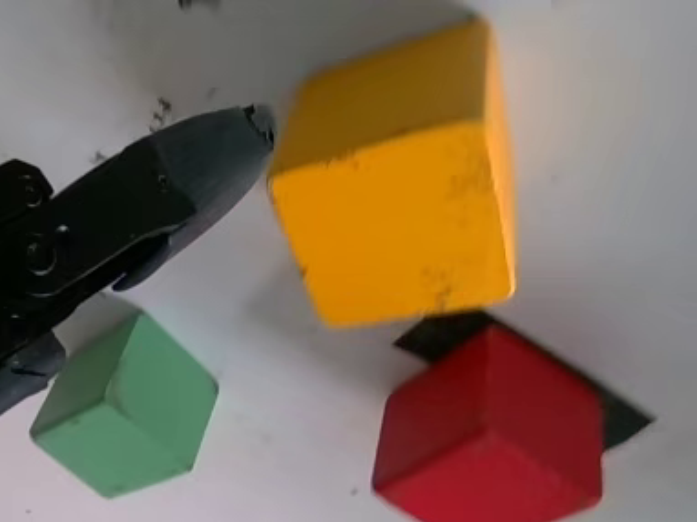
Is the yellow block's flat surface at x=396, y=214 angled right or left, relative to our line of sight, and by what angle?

5° left

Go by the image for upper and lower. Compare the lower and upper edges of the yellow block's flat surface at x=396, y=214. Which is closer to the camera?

upper

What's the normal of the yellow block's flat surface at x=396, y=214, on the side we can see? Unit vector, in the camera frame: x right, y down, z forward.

x=-0.12, y=0.57, z=-0.81

